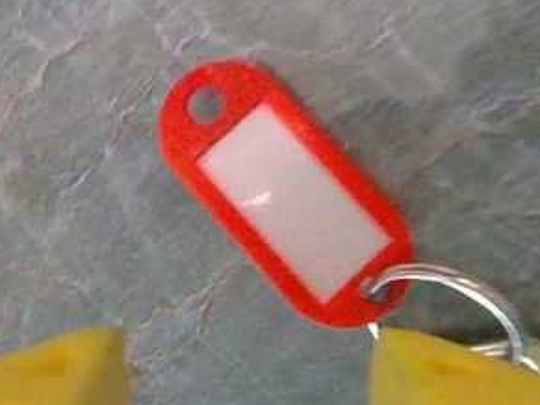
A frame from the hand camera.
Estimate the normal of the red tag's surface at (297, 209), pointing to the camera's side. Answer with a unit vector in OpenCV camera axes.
[-0.28, 0.09, -0.96]

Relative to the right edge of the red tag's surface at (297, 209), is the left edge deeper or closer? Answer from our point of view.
deeper

